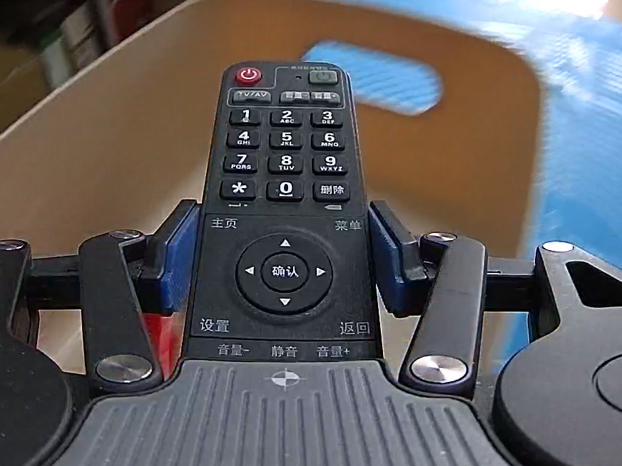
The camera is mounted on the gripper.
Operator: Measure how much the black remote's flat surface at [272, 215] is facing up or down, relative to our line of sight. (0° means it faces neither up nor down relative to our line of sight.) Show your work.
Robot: Normal (right, down, forward): (0.02, -0.56, -0.83)
Result: 36 degrees up.
